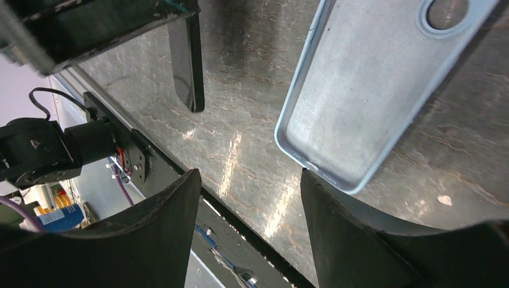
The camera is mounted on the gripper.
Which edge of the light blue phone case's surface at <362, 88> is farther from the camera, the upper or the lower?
The lower edge.
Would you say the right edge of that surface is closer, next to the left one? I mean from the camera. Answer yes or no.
Yes.
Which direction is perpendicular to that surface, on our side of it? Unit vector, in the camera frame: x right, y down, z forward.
[-0.63, 0.33, -0.71]
